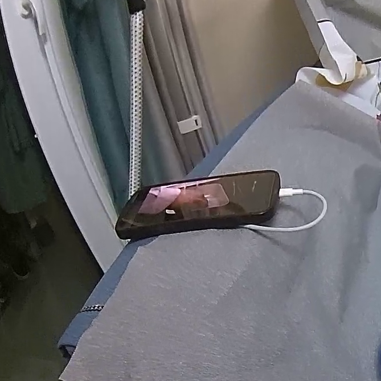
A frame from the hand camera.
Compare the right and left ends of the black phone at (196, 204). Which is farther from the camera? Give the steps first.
Ends: right (281, 193); left (114, 219)
Axis, left to right (right, down, forward): (0.95, -0.12, -0.28)
Result: The left end.

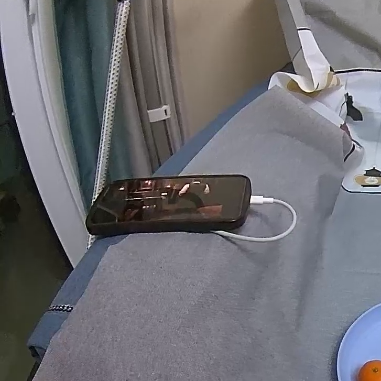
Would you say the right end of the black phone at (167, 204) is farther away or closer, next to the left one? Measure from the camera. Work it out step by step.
Ends: right (250, 201); left (85, 211)
Axis, left to right (right, down, forward): (0.98, -0.01, -0.19)
Result: Closer.

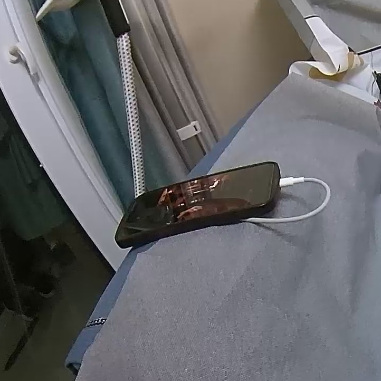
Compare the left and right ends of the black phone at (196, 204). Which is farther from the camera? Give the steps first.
Ends: right (282, 183); left (113, 230)
Axis, left to right (right, down, forward): (0.93, -0.23, -0.30)
Result: The left end.

